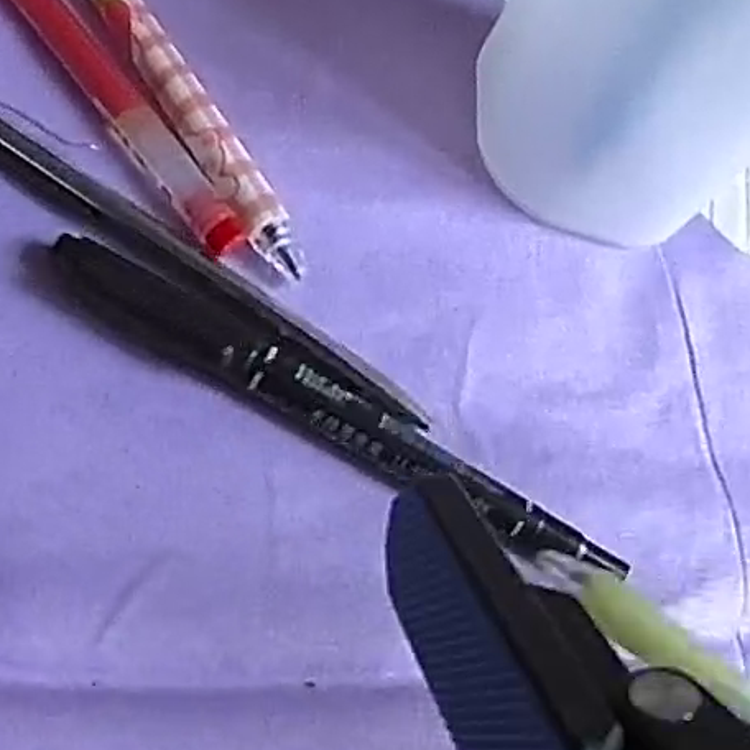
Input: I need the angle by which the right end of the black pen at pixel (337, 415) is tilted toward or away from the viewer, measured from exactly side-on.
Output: 9° away
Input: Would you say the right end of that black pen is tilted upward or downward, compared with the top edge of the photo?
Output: Down
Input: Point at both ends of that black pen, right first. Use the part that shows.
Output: (624, 573) and (49, 252)
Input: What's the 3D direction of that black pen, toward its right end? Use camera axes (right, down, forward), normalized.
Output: [0.86, 0.48, 0.16]
